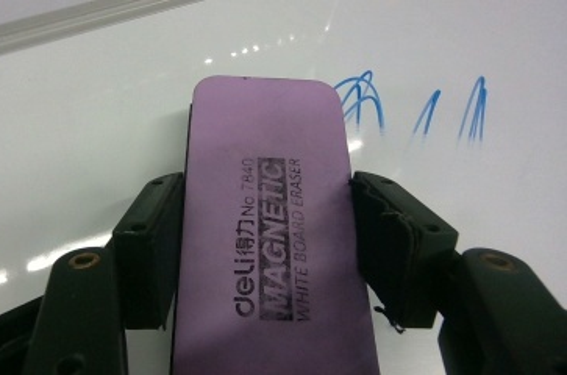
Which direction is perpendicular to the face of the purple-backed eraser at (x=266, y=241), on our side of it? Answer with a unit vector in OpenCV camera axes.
(0.17, -0.40, -0.90)
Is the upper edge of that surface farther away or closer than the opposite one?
Farther away.
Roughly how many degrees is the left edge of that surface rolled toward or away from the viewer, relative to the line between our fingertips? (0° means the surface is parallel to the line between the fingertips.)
2 deg toward the viewer.
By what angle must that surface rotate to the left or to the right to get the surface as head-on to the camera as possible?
Turn it 8 deg to the left.
